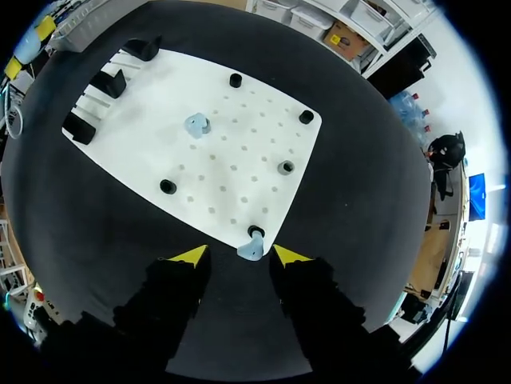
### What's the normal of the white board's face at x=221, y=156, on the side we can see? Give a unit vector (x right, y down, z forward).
[0.21, -0.07, -0.97]

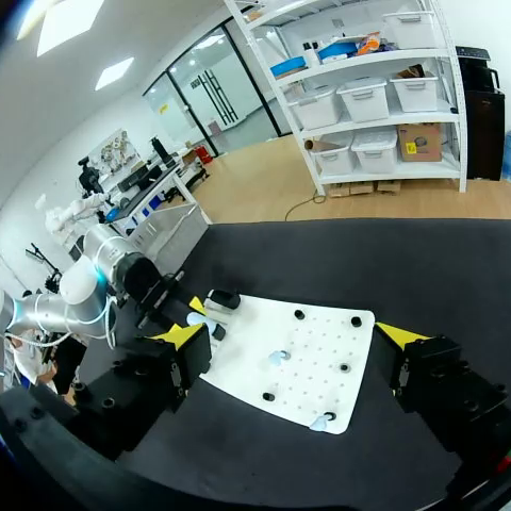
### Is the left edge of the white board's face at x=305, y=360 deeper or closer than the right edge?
Deeper

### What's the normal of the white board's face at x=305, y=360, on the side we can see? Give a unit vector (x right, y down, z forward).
[-0.47, -0.64, -0.61]

